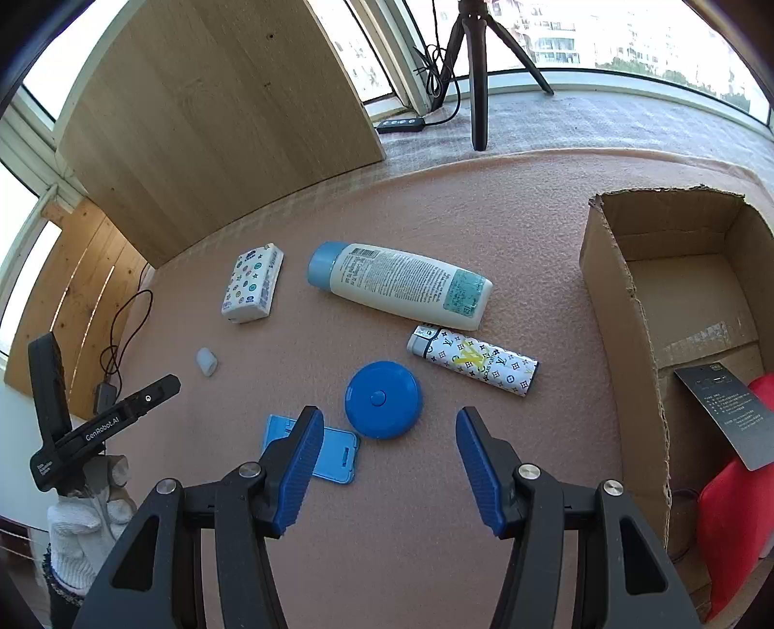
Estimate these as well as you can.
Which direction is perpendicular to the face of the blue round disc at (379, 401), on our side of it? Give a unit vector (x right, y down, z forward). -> [-0.36, -0.44, -0.82]
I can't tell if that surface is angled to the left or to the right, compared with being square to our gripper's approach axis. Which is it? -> to the left
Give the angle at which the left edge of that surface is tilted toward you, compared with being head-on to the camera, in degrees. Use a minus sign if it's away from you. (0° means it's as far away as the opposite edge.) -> -23
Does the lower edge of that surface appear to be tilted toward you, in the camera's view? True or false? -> true
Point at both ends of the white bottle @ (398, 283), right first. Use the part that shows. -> (486, 309) and (309, 261)
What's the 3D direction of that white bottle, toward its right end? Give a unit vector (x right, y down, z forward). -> [0.84, 0.28, -0.46]
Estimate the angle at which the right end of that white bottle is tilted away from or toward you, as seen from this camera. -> 30° toward me
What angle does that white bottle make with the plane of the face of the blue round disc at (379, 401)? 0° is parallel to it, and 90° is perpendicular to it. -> 3°
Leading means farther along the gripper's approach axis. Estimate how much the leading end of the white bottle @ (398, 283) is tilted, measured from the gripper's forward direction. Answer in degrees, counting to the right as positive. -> -59
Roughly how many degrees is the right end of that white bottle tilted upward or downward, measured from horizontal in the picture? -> 15° downward
